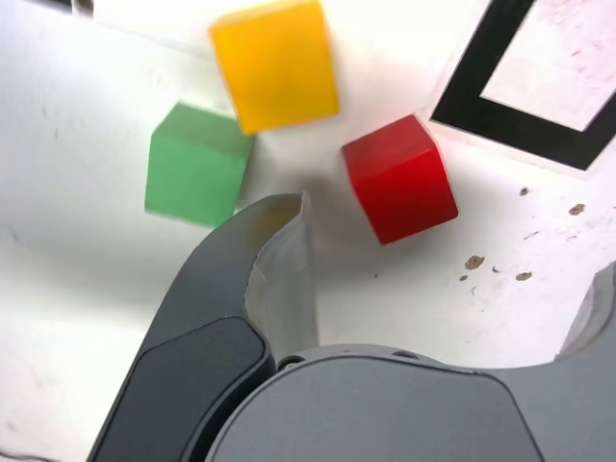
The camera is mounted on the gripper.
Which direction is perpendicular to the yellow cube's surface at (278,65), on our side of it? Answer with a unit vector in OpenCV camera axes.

[0.01, 0.58, -0.81]

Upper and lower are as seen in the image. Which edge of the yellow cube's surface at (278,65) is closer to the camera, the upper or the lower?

Upper

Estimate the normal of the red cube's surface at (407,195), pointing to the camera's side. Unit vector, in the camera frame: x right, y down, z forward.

[0.00, 0.57, -0.82]

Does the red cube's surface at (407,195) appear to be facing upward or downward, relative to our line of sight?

Down

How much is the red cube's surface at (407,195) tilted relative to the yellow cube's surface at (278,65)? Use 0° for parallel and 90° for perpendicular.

1°

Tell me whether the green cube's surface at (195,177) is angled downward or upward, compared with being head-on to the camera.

Down

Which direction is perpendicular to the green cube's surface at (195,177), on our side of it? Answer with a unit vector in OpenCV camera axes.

[0.02, 0.57, -0.82]

